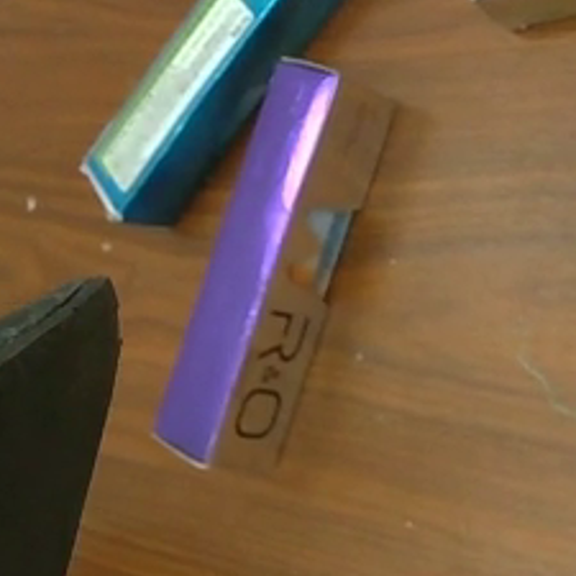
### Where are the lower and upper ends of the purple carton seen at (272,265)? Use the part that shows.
(207,467) and (335,72)

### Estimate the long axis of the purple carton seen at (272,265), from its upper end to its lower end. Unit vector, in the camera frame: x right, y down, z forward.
(-0.30, 0.95, 0.09)

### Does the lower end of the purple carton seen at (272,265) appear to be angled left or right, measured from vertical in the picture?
left

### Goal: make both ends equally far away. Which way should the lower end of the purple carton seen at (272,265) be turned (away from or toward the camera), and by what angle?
turn it 4° toward the camera

